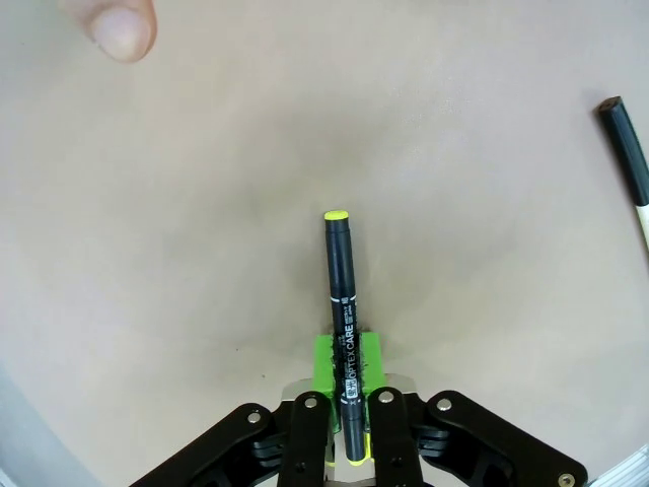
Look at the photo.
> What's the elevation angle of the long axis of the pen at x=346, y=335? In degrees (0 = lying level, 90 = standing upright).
14 deg
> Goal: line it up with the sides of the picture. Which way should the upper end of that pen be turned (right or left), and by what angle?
turn it 4 deg right
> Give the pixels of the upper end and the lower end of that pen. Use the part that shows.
x=336, y=210 and x=355, y=461
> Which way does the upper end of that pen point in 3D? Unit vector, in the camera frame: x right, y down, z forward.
x=-0.08, y=-1.00, z=-0.02
